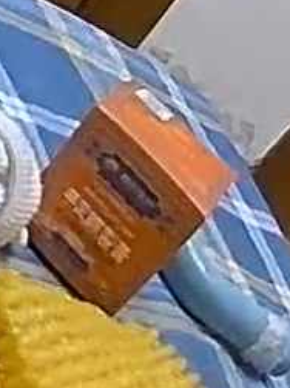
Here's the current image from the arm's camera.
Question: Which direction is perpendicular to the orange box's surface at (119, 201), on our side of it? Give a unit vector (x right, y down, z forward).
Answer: (-0.24, 0.25, -0.94)

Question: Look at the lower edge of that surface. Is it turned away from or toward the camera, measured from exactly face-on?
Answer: Away

